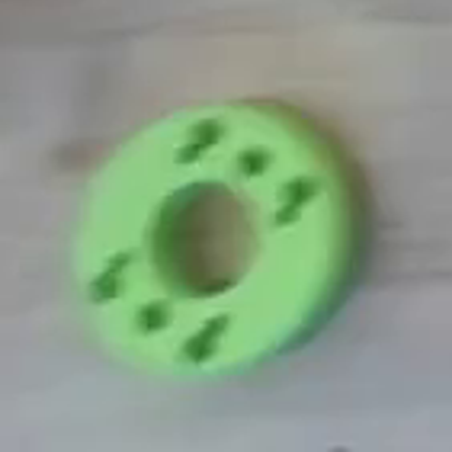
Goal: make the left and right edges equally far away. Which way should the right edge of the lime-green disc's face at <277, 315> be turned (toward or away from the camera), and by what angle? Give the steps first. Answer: Normal (right, down, forward): (-0.50, 0.05, -0.86)
Result: turn it away from the camera by 28°
